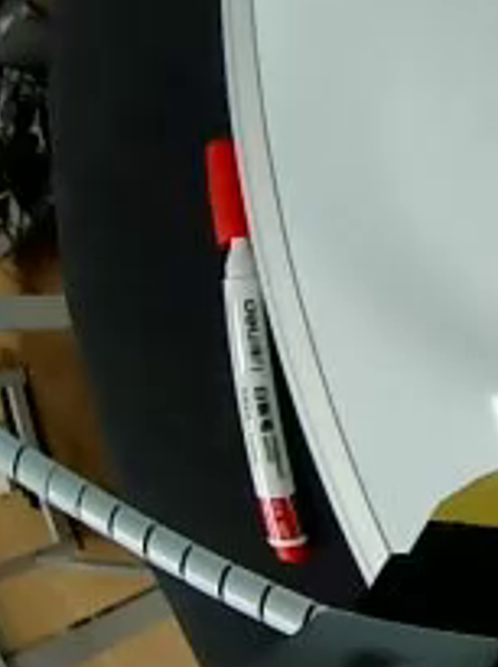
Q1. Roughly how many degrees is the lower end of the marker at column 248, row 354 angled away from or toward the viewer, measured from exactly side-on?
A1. 4 degrees away.

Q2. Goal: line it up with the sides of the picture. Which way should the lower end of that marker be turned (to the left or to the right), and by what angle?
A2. Turn it 9 degrees left.

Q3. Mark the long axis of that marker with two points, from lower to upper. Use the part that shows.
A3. column 297, row 561 and column 231, row 141

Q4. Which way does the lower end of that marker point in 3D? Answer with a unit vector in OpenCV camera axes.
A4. [0.12, 0.99, 0.05]

